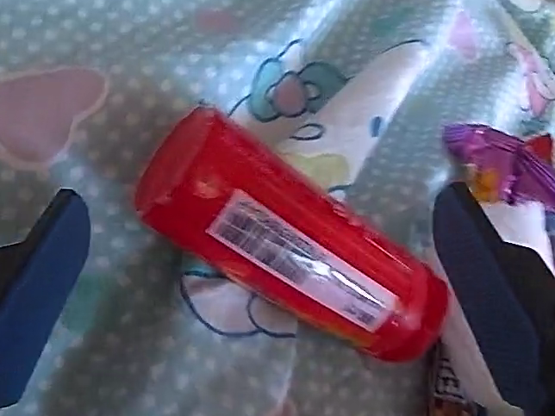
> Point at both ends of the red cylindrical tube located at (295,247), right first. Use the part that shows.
(438,335) and (156,150)
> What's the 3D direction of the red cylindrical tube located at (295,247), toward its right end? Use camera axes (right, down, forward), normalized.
(0.74, 0.53, 0.41)
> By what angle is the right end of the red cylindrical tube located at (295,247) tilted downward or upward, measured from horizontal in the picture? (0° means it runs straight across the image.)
33° downward
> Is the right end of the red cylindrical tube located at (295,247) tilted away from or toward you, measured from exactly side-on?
Away from me
